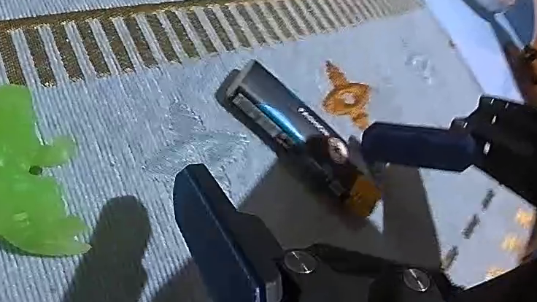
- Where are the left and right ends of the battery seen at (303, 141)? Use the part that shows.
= (231, 74) and (372, 210)
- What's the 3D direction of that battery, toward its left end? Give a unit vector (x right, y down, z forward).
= x=-0.73, y=-0.66, z=-0.19
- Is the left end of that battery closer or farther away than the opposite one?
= Closer
